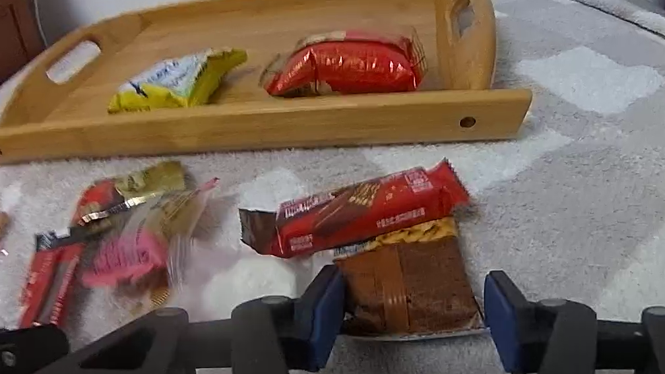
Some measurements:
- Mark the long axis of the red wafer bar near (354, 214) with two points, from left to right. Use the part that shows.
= (244, 244) and (464, 182)
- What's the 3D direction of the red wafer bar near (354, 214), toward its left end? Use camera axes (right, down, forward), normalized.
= [-0.96, 0.27, 0.06]
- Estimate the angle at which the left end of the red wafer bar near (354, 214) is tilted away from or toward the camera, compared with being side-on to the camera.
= 2 degrees away from the camera
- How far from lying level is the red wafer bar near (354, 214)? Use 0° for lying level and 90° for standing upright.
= 8 degrees
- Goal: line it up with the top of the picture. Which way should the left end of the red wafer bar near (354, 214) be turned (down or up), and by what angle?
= Turn it 16 degrees up
